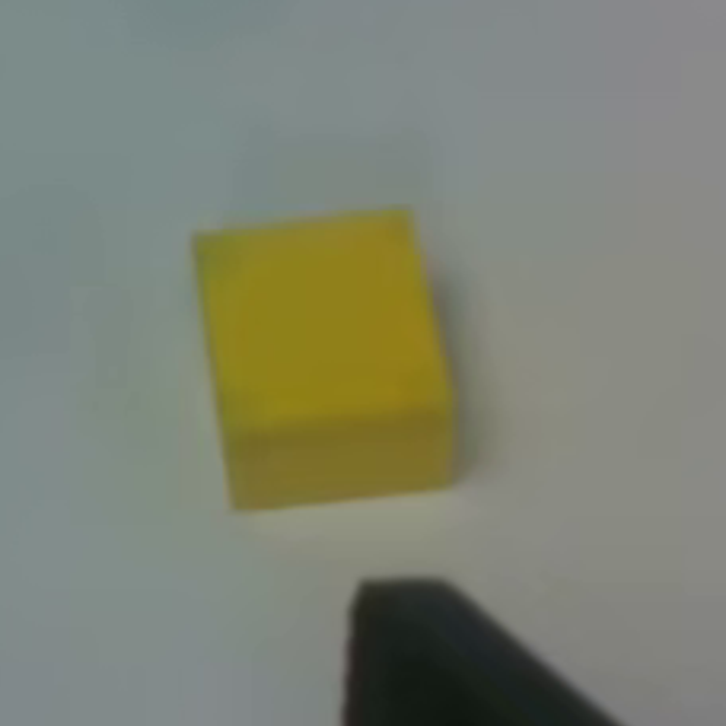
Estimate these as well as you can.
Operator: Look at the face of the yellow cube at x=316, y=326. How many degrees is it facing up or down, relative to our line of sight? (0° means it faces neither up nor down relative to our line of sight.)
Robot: up by 28°
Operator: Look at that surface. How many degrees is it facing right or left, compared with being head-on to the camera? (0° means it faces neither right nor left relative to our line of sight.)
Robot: left by 1°
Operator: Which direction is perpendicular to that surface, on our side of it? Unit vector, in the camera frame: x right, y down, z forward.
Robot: [0.00, -0.45, -0.89]
